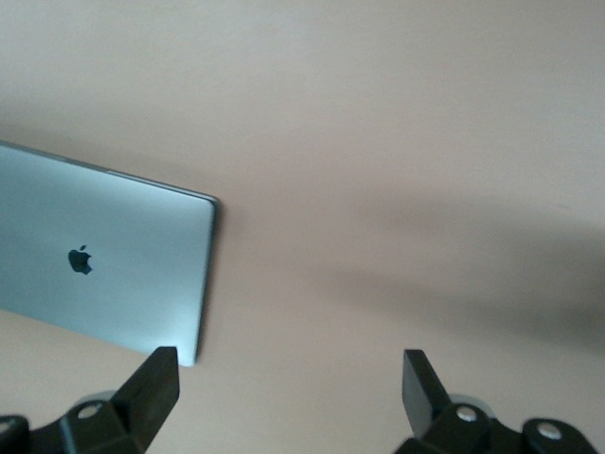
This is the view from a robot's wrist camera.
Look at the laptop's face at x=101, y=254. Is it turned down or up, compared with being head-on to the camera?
down
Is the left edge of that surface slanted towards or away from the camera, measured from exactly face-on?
away from the camera
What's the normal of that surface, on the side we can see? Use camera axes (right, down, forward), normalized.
(-0.19, 0.26, -0.95)
